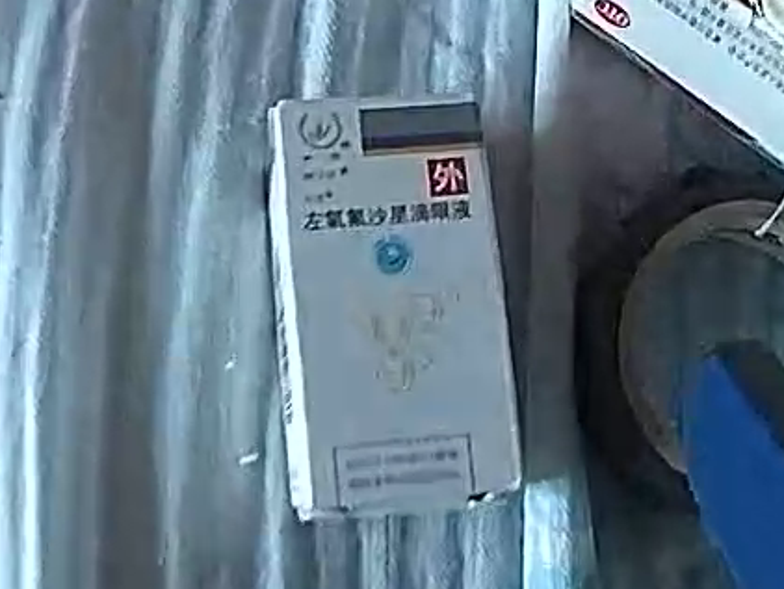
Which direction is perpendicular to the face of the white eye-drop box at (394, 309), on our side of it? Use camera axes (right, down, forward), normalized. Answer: x=0.04, y=-0.20, z=-0.98
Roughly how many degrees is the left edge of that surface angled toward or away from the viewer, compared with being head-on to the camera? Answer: 3 deg toward
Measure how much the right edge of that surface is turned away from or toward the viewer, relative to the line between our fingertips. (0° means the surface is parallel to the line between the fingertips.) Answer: 4 deg toward
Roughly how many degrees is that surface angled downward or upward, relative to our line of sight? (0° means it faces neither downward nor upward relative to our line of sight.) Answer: 11 deg up
